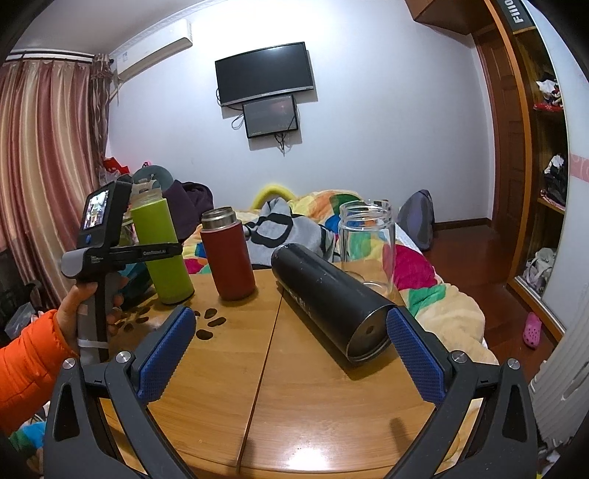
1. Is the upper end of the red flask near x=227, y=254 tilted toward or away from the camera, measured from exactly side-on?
Toward.
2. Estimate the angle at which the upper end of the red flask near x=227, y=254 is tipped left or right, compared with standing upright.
Left by 3 degrees.
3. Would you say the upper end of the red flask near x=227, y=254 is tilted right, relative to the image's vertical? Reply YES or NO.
NO
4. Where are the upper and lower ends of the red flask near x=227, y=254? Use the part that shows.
x=215, y=208 and x=241, y=298
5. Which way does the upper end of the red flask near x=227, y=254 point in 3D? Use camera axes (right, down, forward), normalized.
(-0.16, -0.93, -0.34)
